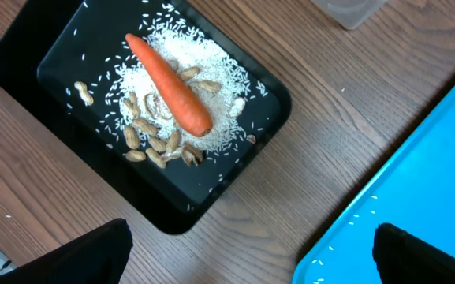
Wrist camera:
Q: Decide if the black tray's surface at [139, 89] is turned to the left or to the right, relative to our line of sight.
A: to the left
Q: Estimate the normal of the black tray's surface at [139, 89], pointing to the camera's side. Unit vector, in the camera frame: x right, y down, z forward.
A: [-0.21, 0.09, -0.97]
